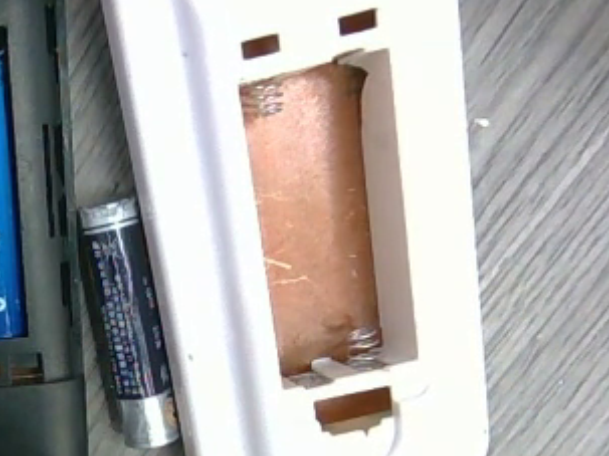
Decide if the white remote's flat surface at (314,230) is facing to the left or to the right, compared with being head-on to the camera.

right

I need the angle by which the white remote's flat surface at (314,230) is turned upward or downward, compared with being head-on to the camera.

5 deg down

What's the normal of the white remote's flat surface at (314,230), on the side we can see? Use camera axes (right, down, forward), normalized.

x=0.39, y=0.08, z=-0.92

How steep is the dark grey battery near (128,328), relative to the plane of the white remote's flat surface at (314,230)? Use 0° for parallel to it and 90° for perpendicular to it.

3 deg

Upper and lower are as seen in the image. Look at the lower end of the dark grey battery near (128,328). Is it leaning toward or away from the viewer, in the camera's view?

away

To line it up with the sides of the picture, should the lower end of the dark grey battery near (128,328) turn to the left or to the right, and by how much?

turn it 11 deg left

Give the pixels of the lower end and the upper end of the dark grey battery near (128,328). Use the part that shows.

(151,448) and (104,203)

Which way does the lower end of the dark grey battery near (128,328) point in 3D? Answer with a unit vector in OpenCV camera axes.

x=0.16, y=0.98, z=0.10

